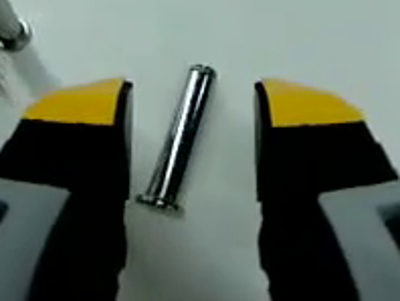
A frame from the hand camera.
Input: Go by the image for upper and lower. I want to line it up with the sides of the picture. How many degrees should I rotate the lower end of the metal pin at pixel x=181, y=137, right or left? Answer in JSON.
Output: {"turn": "right", "degrees": 18}
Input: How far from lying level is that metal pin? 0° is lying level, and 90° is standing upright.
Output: 3°
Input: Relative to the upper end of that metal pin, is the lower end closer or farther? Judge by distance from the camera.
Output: closer
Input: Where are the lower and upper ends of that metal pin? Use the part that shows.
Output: x=157, y=208 and x=204, y=65
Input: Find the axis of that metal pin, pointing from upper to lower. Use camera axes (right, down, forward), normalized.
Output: (-0.26, 0.92, -0.28)
